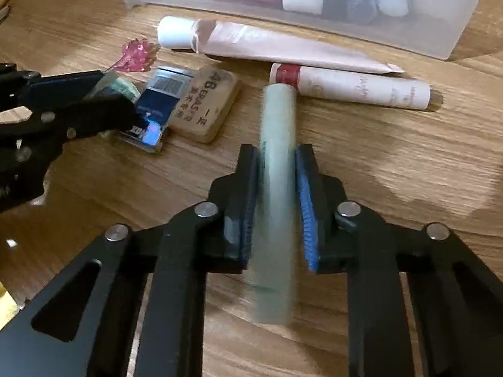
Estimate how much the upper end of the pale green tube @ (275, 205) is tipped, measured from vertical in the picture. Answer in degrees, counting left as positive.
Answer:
-2
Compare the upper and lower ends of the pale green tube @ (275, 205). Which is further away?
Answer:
Upper.
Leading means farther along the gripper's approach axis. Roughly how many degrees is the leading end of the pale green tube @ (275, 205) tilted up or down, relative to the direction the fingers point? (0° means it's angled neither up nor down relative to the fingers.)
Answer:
39° up.
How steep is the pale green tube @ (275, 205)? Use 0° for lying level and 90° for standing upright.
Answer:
2°.
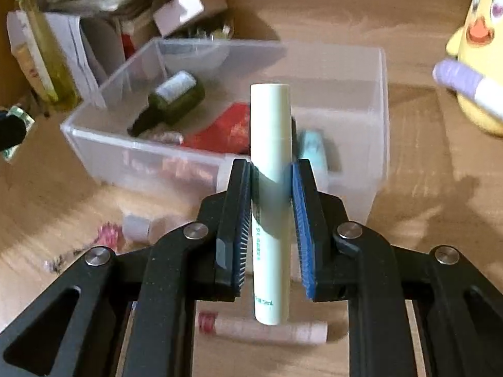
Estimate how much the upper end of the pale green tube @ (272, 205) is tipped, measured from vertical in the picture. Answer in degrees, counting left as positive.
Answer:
0
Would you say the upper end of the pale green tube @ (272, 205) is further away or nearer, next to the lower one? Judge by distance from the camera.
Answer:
Nearer.
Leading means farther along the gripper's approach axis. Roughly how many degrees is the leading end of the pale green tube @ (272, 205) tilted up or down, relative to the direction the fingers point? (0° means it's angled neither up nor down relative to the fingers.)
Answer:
68° up.
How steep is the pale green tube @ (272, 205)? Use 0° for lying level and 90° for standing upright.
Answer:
48°.
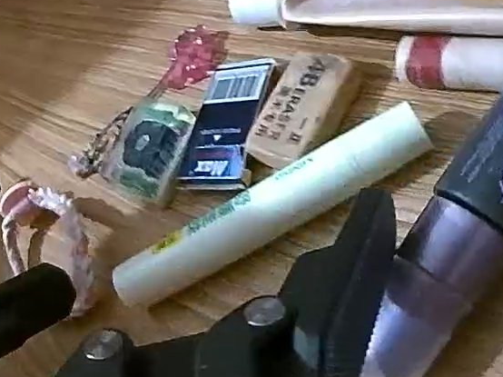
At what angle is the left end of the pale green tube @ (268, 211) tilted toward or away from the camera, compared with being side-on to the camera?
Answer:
17° away.
